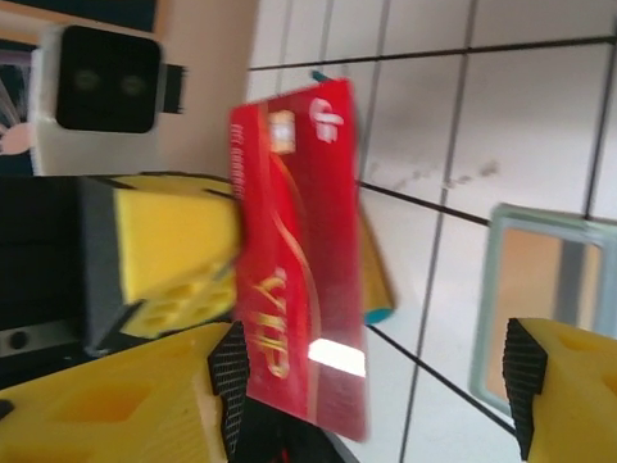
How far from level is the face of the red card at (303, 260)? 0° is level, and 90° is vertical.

14°

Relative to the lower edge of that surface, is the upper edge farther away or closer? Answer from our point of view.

Closer

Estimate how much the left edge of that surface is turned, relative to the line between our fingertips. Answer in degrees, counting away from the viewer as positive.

43

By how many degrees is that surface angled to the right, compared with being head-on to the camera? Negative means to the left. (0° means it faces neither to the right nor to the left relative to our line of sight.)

-51

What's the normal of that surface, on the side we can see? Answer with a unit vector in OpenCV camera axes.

x=-0.77, y=0.08, z=-0.63

